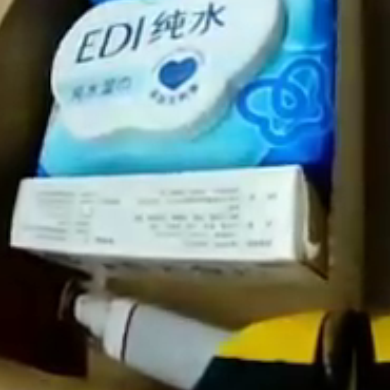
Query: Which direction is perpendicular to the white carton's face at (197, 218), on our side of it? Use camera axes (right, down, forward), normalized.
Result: [-0.43, -0.41, -0.81]
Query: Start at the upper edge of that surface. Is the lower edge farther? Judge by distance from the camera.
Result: No
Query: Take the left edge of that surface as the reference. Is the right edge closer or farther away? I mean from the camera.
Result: Closer
